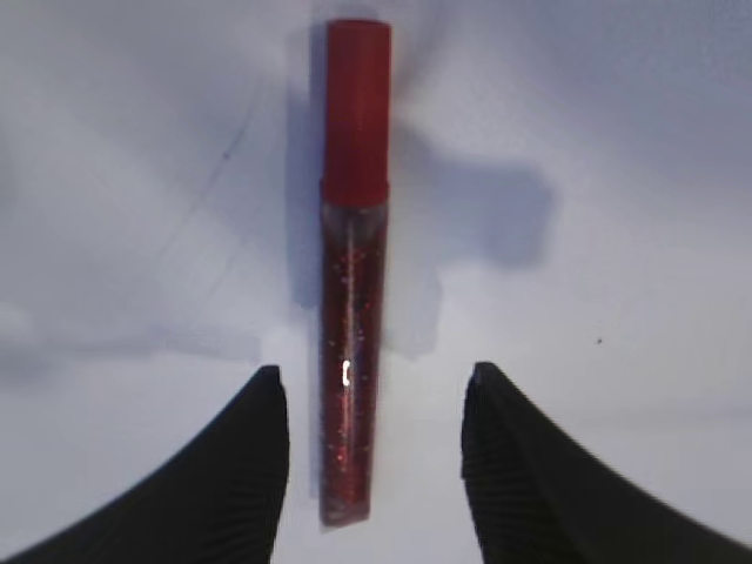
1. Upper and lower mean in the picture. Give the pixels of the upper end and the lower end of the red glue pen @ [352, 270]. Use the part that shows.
[358, 20] and [346, 525]
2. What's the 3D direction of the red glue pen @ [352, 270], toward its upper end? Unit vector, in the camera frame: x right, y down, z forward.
(0.04, -0.86, -0.51)
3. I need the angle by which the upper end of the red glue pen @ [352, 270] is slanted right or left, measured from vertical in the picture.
Right by 1 deg
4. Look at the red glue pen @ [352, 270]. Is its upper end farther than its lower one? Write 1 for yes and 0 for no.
0
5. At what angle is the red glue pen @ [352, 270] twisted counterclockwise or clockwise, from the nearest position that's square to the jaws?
Clockwise by 2 deg
